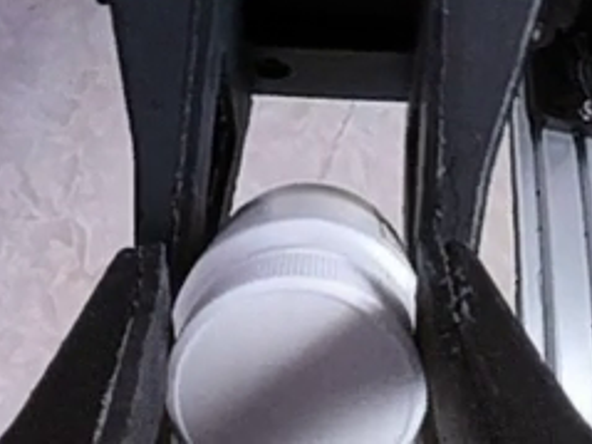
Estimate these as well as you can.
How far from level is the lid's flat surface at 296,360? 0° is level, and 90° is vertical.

45°.

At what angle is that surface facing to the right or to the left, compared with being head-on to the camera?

To the right by 2°.

